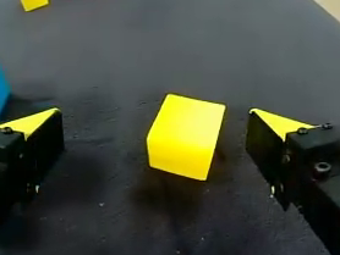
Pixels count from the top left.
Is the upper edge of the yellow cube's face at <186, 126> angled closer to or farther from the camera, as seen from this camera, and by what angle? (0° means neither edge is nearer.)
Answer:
35° farther
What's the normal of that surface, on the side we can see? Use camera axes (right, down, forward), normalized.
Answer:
(-0.02, -0.57, -0.82)
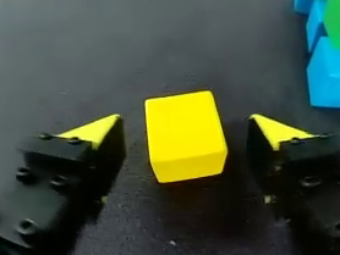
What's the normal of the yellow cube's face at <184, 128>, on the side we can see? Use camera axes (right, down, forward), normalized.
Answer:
(-0.06, -0.45, -0.89)
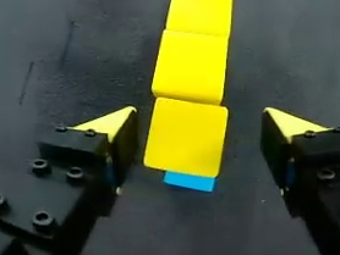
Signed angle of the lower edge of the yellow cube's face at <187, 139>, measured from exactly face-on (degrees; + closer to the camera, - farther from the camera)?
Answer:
4
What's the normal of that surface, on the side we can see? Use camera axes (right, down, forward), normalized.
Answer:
(-0.09, -0.12, -0.99)
